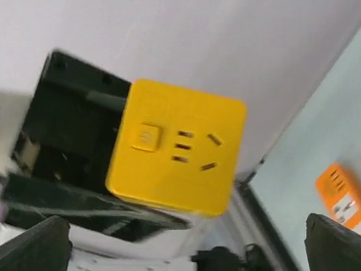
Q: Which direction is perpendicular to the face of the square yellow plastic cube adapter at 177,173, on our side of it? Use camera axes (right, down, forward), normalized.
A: [0.00, -0.22, -0.98]
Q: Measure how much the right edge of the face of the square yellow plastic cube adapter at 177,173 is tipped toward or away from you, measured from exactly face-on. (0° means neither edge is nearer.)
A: toward by 1°
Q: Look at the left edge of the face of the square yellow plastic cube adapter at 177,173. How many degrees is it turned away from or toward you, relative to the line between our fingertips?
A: toward by 1°
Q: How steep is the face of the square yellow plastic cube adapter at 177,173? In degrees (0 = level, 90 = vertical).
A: 63°
